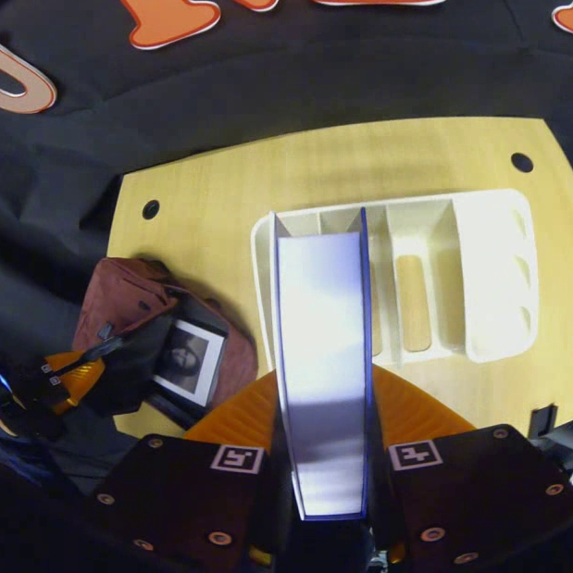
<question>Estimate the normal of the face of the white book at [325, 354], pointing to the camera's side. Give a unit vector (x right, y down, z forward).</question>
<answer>x=-0.12, y=-0.01, z=-0.99</answer>
